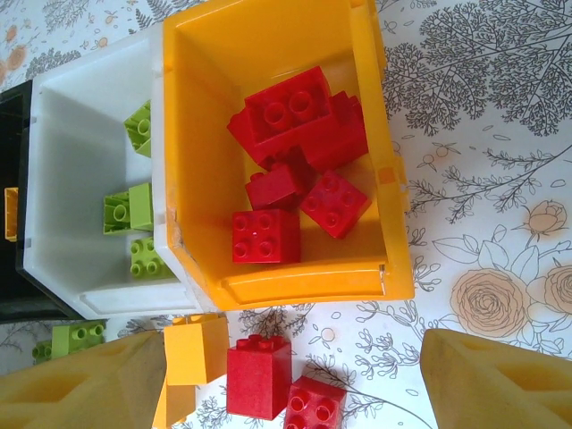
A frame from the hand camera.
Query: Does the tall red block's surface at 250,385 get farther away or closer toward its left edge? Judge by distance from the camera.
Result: farther away
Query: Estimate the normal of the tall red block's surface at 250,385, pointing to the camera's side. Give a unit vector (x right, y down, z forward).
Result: [-0.36, -0.14, -0.92]
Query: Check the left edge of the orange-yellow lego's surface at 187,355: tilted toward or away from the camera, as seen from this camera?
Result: away
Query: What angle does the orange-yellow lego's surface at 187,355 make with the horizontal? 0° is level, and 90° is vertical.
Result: 1°
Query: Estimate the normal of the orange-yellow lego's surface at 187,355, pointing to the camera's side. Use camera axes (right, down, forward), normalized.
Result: [-0.37, -0.14, -0.92]
